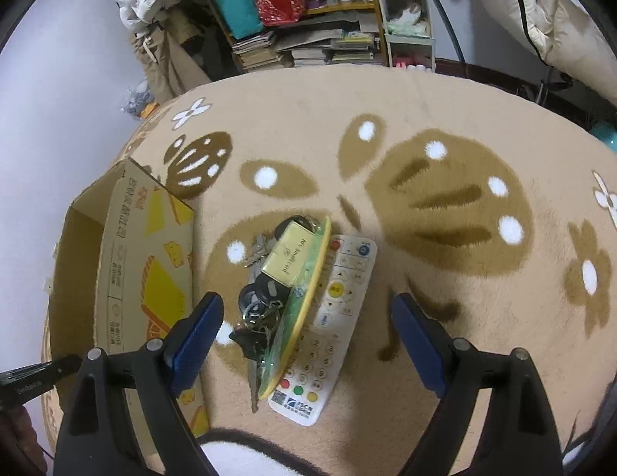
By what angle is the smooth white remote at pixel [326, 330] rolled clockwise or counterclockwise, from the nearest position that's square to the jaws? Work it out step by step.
Ends: upper [355, 235]; lower [292, 421]
Axis, lower to upper (right, down, forward): (0.32, -0.89, 0.32)
Fingers: (-0.01, -0.29, 0.96)
Result: 22 deg clockwise
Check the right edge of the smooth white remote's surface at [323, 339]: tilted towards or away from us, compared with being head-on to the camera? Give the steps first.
Normal (right, down, forward): (-0.37, -0.43, -0.82)
Result: Towards us
